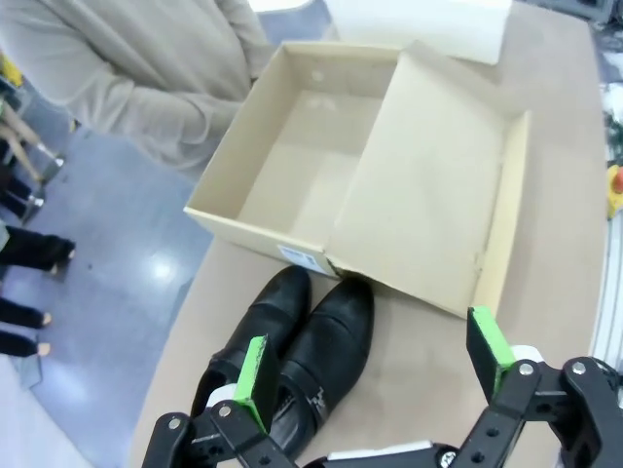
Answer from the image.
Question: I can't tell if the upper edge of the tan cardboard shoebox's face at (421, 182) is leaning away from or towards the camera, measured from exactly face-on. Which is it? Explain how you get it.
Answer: Normal (right, down, forward): [0.28, -0.15, -0.95]
Result: away

